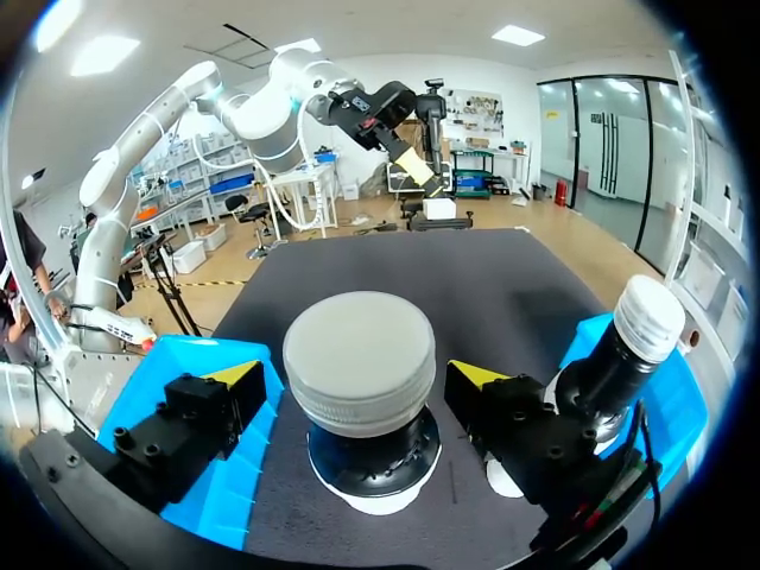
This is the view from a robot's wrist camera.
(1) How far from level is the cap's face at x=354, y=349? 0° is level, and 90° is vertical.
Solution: 10 degrees
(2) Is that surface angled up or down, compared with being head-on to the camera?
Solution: Up
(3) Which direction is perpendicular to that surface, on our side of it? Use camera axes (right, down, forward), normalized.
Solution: [0.02, -0.73, -0.68]
